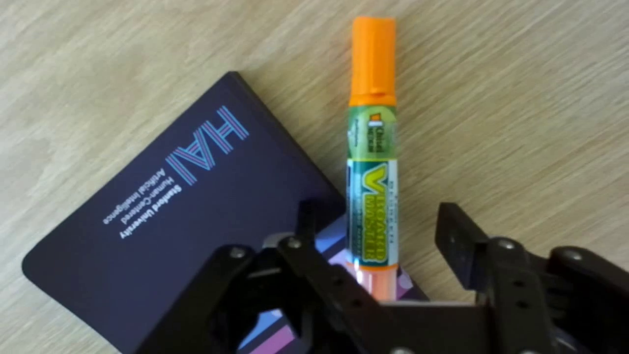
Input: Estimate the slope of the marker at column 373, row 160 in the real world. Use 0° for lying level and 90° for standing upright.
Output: 11°
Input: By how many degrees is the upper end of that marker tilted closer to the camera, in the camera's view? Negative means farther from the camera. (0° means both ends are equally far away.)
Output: 1
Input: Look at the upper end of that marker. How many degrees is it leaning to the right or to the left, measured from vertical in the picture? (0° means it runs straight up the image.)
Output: 0°
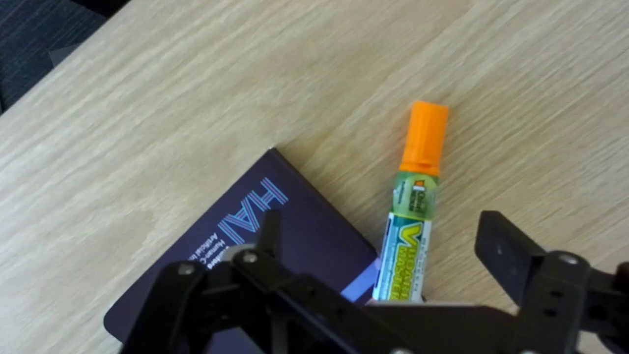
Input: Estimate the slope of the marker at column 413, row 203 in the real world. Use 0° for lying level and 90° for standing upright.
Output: 11°
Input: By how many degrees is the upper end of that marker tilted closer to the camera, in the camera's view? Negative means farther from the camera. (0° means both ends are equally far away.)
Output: 0
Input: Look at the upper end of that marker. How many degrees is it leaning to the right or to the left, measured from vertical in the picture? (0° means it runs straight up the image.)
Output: 10° right
